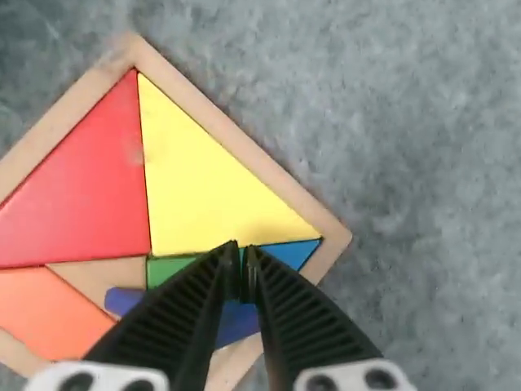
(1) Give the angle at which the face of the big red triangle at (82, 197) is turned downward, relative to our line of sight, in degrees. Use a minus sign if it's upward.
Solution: 2
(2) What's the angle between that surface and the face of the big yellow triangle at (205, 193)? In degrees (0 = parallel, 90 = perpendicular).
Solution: 2°
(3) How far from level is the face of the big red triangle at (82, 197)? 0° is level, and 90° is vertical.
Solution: 2°
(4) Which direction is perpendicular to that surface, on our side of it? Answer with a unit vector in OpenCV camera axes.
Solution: (0.19, 0.03, -0.98)
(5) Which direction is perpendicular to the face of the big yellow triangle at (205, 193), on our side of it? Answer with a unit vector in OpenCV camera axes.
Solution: (0.22, 0.04, -0.97)
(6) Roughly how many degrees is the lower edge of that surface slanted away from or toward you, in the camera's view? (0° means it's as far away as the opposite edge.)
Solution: 2° away from me
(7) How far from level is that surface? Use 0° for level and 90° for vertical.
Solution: 1°
